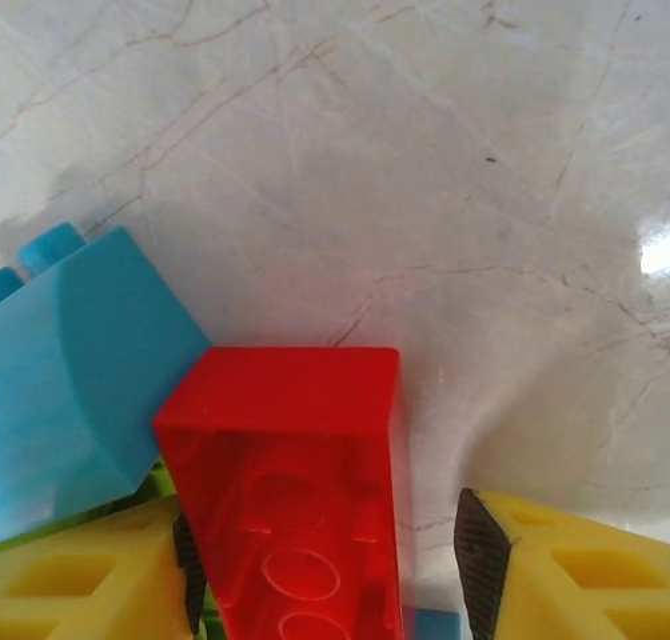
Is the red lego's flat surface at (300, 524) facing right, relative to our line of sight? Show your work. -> Normal (right, down, forward): x=-0.09, y=0.41, z=-0.91
Result: no
